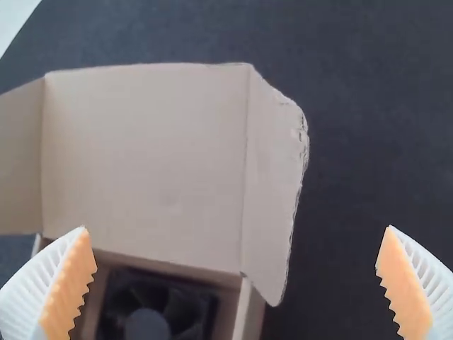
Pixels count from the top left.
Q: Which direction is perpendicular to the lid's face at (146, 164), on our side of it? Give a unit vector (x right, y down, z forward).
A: x=-0.24, y=0.06, z=-0.97
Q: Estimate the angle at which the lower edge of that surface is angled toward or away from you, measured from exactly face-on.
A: Away by 3°.
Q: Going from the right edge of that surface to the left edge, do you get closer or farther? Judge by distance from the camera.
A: Farther.
